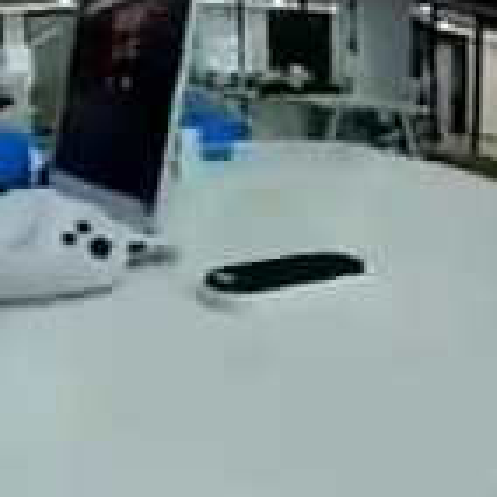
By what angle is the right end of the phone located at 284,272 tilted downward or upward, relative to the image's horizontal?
upward by 8 degrees
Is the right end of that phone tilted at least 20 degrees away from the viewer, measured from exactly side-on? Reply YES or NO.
YES
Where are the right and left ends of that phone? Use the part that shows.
364,262 and 205,284
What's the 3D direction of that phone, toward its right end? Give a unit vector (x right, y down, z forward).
[0.81, -0.12, 0.57]
